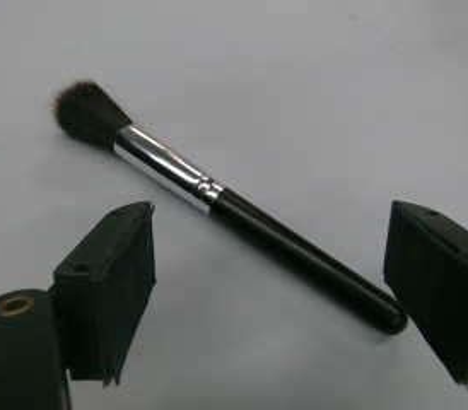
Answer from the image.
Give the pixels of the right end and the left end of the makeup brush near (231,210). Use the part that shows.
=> (404,326) and (58,95)
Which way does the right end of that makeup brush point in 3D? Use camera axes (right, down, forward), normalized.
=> x=0.81, y=0.54, z=-0.22
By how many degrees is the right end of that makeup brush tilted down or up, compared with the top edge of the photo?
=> 34° down
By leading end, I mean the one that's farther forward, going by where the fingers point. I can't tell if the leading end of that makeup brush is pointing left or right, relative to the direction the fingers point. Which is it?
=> left
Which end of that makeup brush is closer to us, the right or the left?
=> the right end
